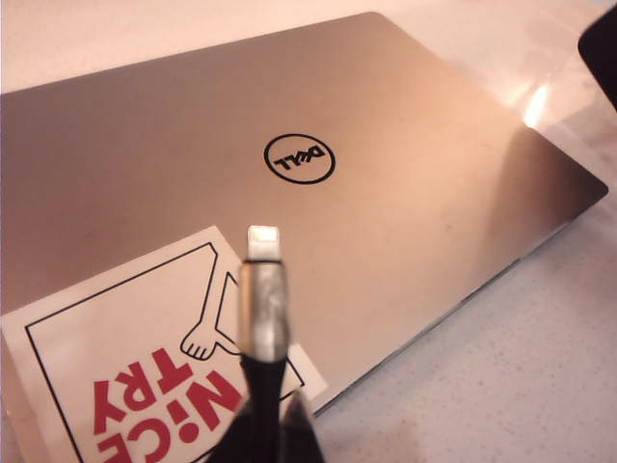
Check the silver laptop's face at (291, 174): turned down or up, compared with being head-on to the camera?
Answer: Up
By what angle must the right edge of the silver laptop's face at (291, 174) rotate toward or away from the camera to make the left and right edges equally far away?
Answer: Turn it toward the camera by 10 degrees
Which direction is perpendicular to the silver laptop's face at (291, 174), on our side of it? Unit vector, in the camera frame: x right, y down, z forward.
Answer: [0.16, -0.59, -0.79]
